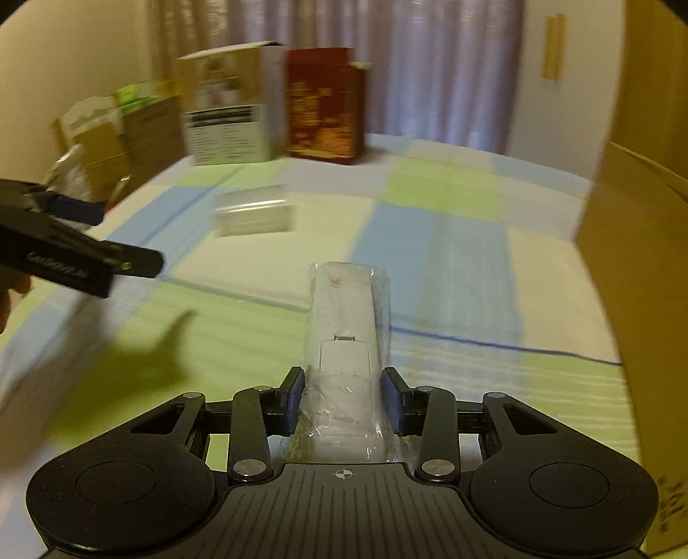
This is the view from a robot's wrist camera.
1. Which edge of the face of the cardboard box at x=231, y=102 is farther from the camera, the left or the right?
The left edge.
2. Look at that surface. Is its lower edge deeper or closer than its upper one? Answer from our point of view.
Deeper.
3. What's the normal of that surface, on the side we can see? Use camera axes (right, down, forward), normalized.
x=-0.08, y=0.66, z=-0.75
